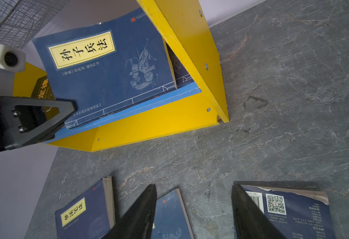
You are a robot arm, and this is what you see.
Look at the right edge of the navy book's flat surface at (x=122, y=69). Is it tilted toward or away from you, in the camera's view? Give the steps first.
Normal (right, down, forward): x=-0.30, y=-0.01, z=-0.95
Result: toward
